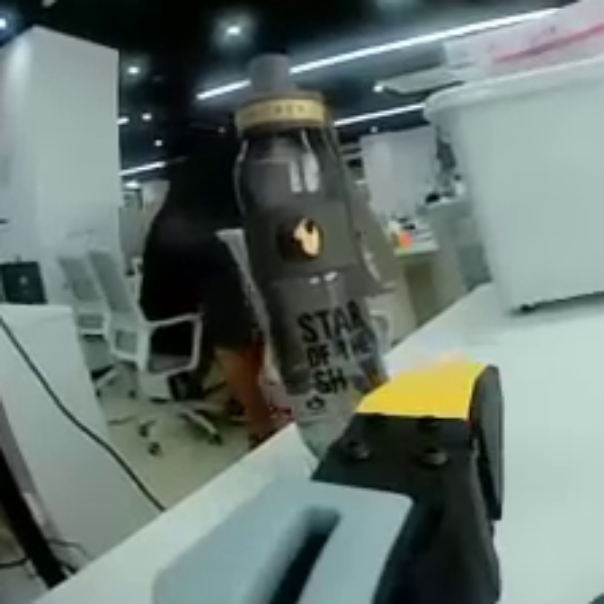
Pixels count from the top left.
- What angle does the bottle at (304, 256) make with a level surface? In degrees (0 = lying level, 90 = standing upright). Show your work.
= Ends: upper (285, 57); lower (357, 449)
Axis, lower to upper (right, down, forward): x=-0.18, y=-0.98, z=-0.02
Up: x=-0.21, y=-0.97, z=-0.11
Result: 85 degrees
